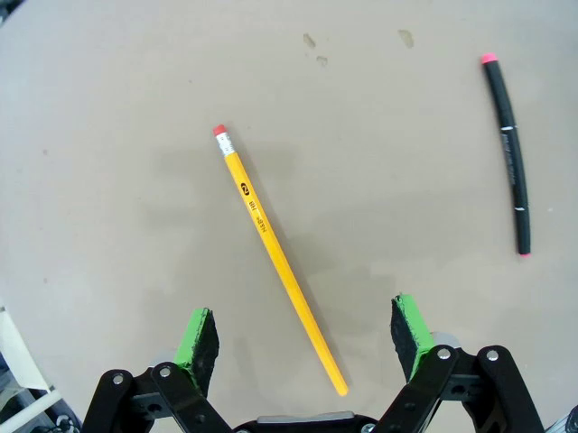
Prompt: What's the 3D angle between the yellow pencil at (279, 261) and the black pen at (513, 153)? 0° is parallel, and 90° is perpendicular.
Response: 9 degrees

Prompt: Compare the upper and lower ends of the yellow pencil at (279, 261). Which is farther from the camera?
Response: lower

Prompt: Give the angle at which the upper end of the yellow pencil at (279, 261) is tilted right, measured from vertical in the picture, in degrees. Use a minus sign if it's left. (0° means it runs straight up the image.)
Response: -25

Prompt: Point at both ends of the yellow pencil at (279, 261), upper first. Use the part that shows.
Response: (218, 126) and (344, 395)

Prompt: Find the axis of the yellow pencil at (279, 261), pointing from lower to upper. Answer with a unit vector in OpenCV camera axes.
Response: [-0.40, -0.90, -0.15]

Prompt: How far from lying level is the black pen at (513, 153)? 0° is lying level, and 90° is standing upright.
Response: 0 degrees

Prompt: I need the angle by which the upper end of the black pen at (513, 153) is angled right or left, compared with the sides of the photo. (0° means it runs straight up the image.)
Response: 10 degrees left

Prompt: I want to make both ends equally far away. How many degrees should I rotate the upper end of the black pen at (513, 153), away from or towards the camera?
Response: turn it 7 degrees away from the camera

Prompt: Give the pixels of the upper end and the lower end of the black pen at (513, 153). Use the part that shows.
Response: (487, 53) and (524, 256)

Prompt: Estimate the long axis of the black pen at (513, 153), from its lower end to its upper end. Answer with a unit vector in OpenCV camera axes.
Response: [-0.26, -0.95, -0.15]

